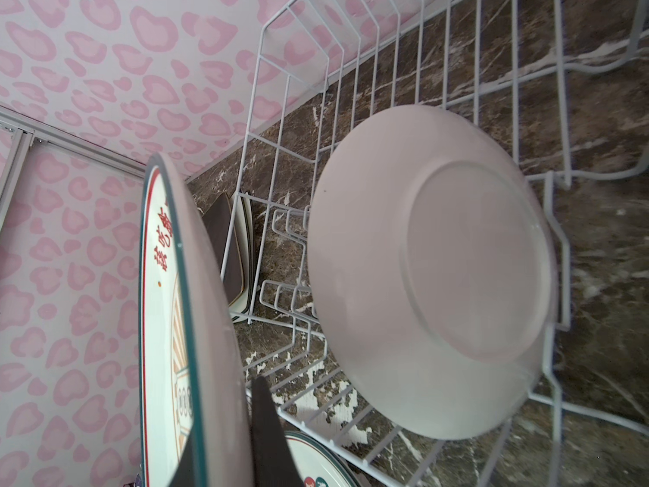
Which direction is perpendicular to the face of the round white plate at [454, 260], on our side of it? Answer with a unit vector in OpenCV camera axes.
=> [0.51, -0.16, -0.85]
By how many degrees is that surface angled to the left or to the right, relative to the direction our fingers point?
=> Right by 16 degrees.
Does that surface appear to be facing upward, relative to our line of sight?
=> Yes.
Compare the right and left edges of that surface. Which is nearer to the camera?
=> Left.
